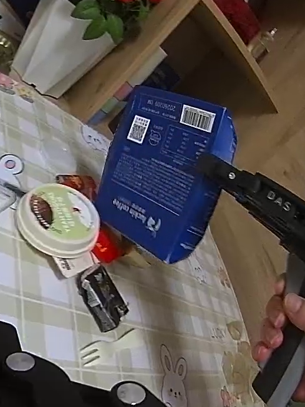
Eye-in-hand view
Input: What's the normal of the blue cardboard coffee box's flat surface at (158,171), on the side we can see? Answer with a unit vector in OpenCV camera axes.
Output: (-0.42, -0.10, -0.90)
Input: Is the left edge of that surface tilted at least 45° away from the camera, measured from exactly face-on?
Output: No.
